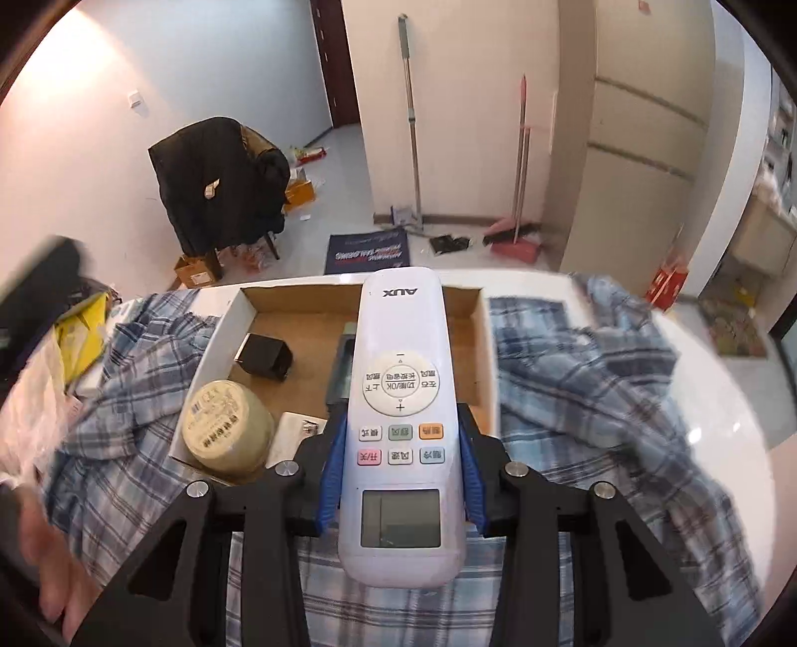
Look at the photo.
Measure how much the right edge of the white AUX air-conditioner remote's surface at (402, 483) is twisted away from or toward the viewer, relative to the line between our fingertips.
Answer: toward the viewer by 6°
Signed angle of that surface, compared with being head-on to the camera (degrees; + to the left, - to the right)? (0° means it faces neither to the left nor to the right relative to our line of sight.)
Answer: 5
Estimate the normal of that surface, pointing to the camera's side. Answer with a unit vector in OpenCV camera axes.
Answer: [-0.10, -0.61, -0.79]
